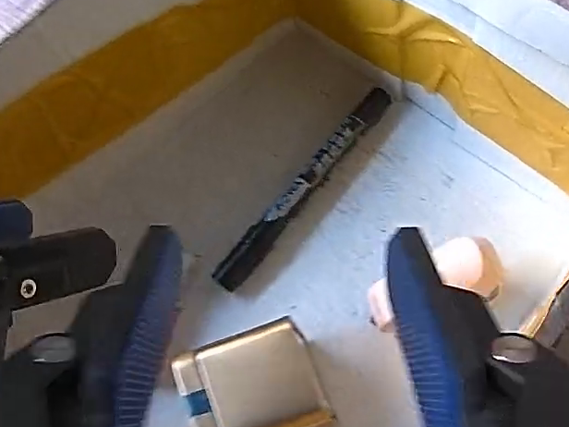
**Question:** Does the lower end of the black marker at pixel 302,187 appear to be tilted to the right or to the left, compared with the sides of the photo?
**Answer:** to the left

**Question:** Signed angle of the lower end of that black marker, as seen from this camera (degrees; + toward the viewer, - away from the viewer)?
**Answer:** 16

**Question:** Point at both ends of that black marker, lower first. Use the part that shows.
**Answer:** 220,285 and 383,88

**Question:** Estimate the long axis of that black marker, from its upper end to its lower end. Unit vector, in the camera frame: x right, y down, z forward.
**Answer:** [-0.62, 0.75, -0.21]

